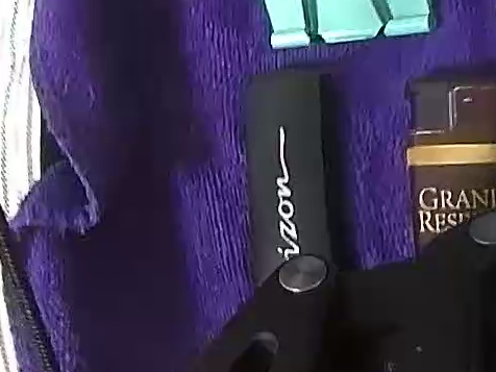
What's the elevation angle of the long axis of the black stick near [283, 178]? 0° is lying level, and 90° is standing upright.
2°
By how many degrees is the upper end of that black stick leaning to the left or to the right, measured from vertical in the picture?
To the left by 4°
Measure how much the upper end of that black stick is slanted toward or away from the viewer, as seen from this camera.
Away from the viewer by 11°
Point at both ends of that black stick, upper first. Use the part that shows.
[280, 66] and [295, 290]
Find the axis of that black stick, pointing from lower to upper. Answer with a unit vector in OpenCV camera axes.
x=0.00, y=-0.98, z=0.17
